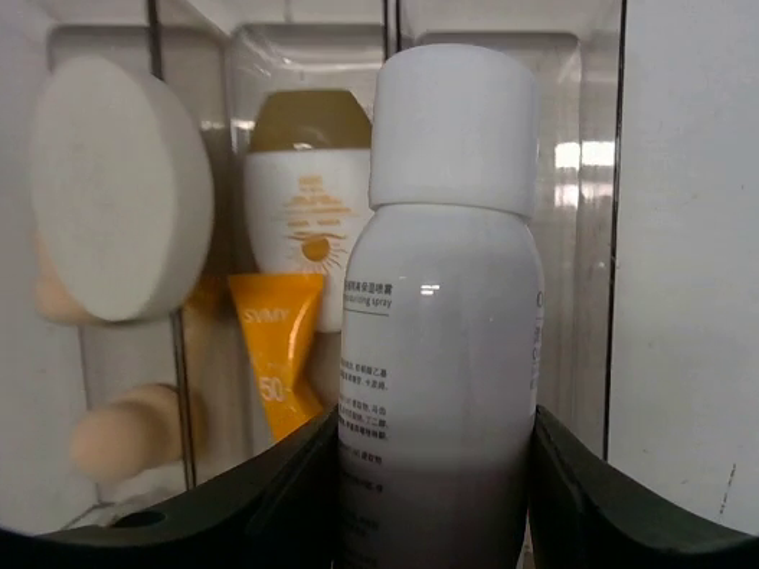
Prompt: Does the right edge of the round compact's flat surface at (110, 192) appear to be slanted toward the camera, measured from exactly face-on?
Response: yes

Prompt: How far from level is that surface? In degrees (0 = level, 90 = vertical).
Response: 27 deg

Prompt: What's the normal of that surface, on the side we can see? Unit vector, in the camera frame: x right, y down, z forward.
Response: [-0.57, 0.11, -0.82]

